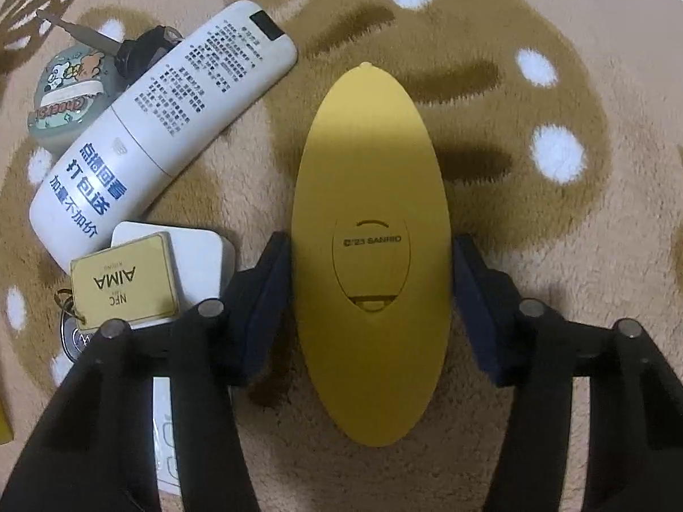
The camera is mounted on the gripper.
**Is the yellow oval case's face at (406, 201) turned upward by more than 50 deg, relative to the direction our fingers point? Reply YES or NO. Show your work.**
Normal (right, down, forward): [-0.06, -0.13, -0.99]
Fingers: [0.07, -0.53, 0.84]
Result: NO

